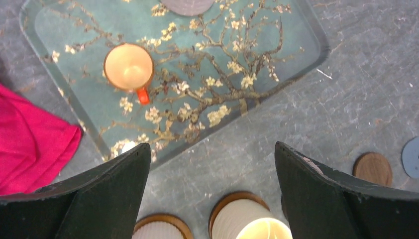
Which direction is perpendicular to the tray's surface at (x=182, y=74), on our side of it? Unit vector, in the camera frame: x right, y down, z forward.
x=0.18, y=-0.07, z=-0.98
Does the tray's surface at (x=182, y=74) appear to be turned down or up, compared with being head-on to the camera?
up
